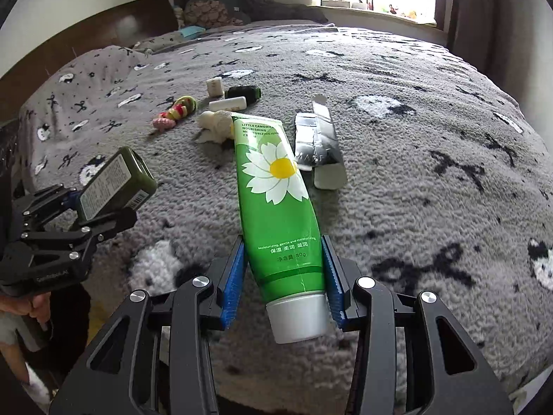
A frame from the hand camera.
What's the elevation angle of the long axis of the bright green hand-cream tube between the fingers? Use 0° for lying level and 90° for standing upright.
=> 3°
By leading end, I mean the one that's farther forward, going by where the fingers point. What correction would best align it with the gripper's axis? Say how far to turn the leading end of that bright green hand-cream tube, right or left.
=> turn it right by 13°
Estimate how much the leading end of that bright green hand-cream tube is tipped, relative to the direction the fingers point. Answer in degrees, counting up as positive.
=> 36
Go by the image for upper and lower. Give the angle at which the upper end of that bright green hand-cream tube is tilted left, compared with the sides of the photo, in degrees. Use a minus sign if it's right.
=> 12
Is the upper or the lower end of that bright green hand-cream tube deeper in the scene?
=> the upper end
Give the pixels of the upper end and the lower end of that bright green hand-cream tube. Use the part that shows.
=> (256, 109) and (304, 340)
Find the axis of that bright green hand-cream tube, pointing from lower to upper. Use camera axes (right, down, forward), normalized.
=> [-0.17, -0.81, 0.56]
